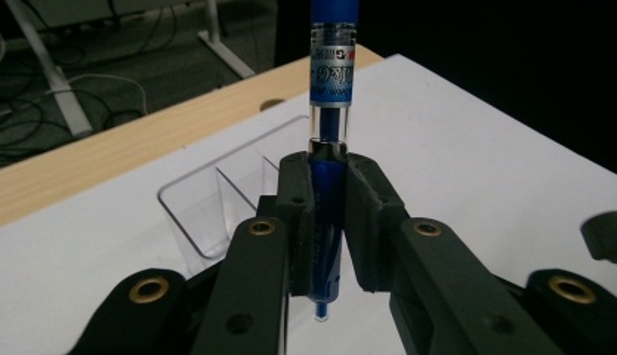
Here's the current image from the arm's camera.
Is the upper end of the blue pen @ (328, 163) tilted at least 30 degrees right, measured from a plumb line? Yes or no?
No.
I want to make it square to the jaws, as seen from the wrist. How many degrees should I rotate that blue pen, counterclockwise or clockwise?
Turn it counterclockwise by 1 degree.
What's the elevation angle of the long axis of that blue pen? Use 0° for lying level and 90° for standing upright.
51 degrees.
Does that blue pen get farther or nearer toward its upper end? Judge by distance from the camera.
Nearer.
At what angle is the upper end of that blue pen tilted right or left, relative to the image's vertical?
Right by 2 degrees.
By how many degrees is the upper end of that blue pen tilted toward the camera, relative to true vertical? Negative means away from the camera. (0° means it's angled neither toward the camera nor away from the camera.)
-38
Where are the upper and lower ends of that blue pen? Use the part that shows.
(333, 0) and (324, 320)
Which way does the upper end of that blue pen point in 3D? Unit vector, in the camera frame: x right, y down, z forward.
[0.02, -0.98, -0.19]
